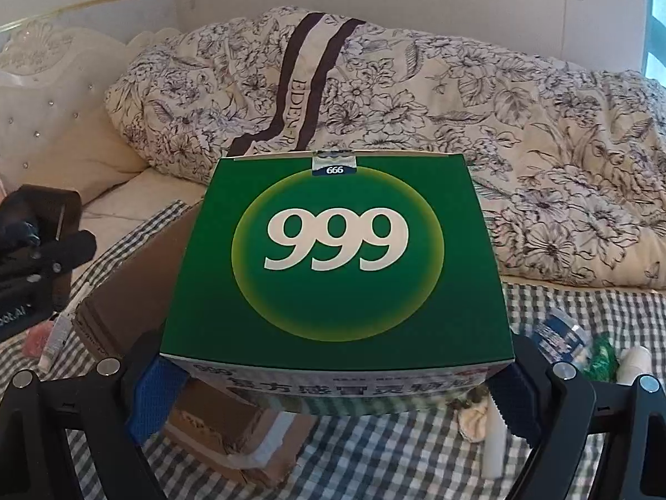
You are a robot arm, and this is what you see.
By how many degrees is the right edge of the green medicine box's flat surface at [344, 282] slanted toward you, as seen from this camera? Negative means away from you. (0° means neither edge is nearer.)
3
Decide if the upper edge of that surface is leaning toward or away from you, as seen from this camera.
Away
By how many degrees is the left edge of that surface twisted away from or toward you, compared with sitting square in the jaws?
4 deg away
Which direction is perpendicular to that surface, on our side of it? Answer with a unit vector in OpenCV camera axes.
[-0.07, -0.51, -0.86]
